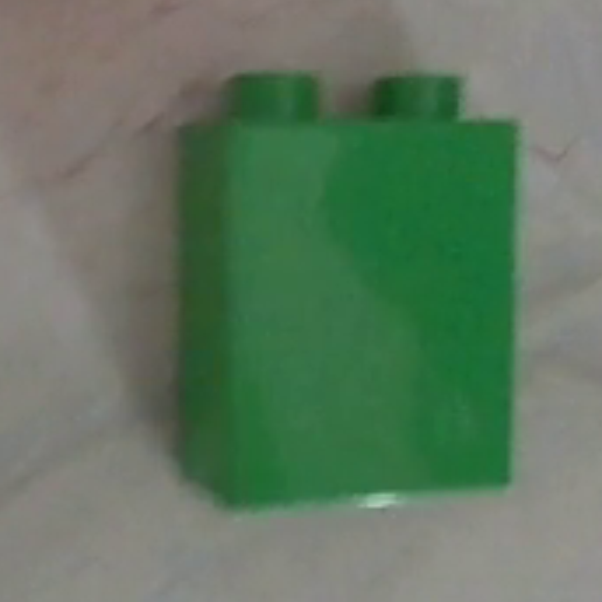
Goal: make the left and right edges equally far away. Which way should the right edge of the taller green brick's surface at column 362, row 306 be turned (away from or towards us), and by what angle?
Turn it 24 degrees towards us.
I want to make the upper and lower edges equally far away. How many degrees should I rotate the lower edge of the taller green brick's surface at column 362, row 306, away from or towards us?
Turn it 6 degrees towards us.
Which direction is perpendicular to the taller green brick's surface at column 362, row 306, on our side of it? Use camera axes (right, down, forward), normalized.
(0.37, 0.10, -0.93)
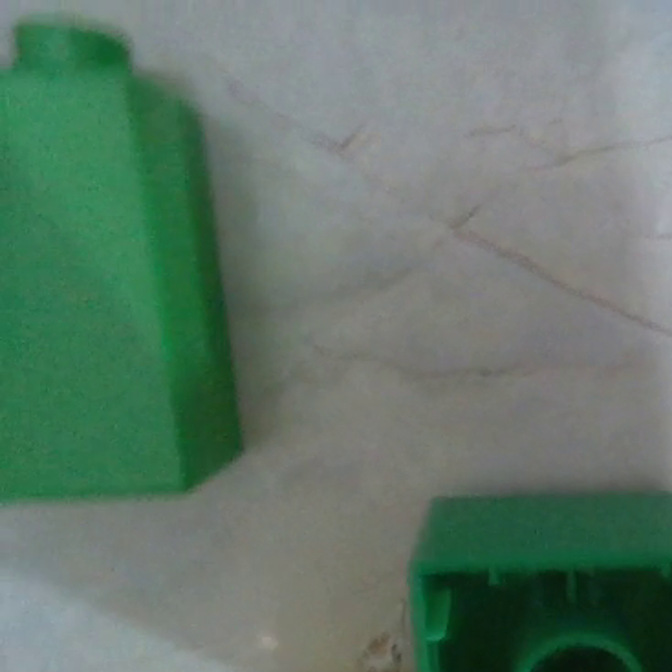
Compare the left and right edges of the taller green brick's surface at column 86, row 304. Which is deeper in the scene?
The left edge.
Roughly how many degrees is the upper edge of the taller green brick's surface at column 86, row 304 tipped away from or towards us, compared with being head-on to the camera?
2 degrees towards us.
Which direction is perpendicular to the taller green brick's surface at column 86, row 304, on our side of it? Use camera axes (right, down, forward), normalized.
(-0.21, 0.06, -0.98)
